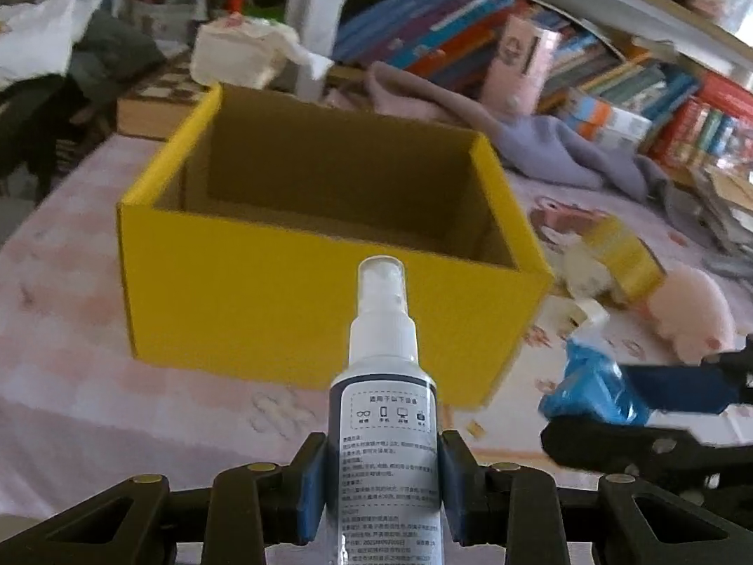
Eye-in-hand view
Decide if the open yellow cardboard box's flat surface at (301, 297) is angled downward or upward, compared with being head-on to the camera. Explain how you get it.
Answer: Normal (right, down, forward): x=0.02, y=0.62, z=-0.78
Result: down
